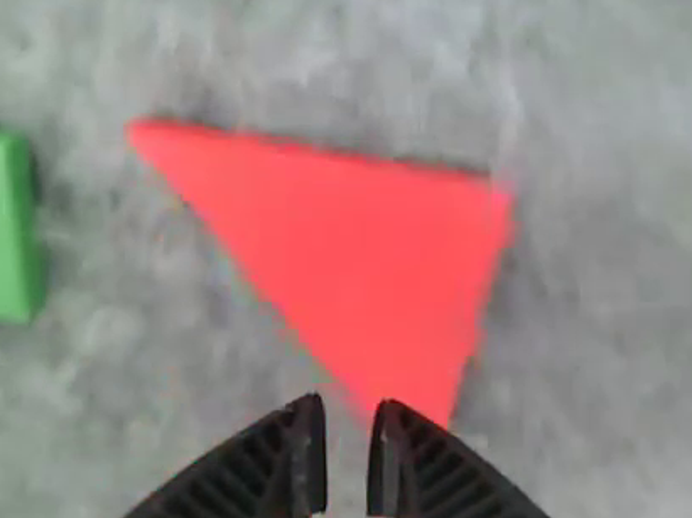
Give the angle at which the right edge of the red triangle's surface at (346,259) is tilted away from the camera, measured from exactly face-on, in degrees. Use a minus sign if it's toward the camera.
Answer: -2
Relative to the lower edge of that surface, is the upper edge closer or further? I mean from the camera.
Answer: closer
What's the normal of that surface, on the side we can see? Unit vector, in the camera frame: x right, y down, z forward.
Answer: x=-0.04, y=0.38, z=-0.92
